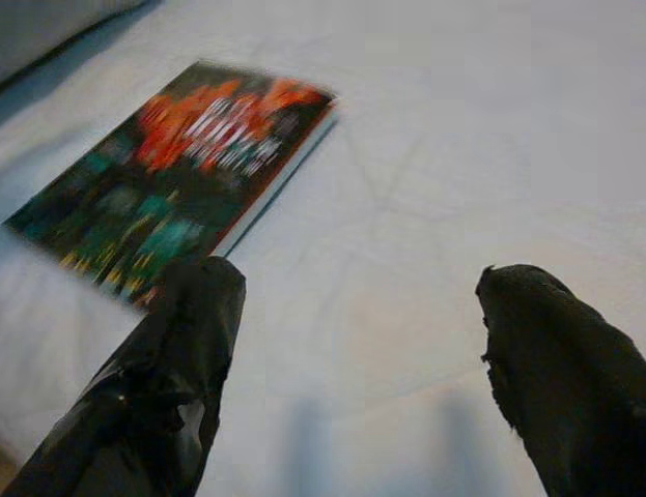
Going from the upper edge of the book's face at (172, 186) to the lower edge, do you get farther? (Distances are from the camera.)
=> no
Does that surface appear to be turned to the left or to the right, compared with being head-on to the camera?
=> left
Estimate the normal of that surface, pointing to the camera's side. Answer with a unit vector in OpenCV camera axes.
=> x=-0.14, y=-0.52, z=-0.84
